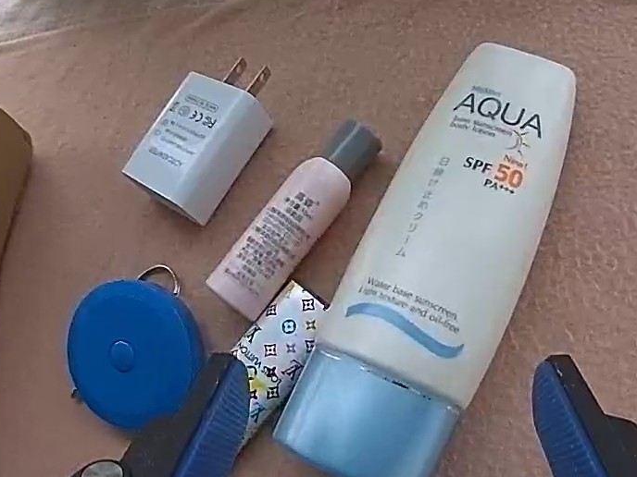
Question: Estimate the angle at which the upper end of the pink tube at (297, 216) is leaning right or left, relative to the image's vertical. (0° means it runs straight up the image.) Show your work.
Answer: Ends: upper (367, 127); lower (228, 305)
Result: Right by 38°

